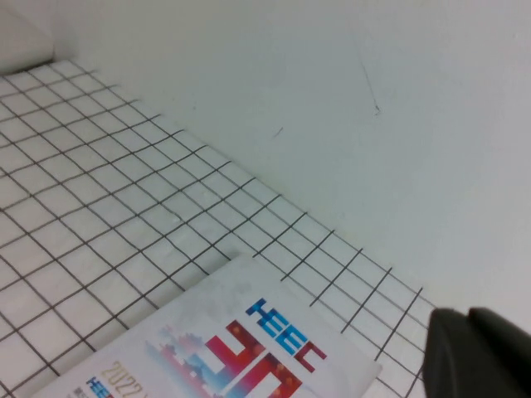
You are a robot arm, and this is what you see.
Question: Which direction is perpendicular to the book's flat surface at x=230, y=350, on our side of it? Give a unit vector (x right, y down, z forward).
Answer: (0.29, -0.74, -0.61)

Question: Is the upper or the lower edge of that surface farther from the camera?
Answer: the upper edge

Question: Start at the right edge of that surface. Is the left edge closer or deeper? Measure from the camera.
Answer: closer

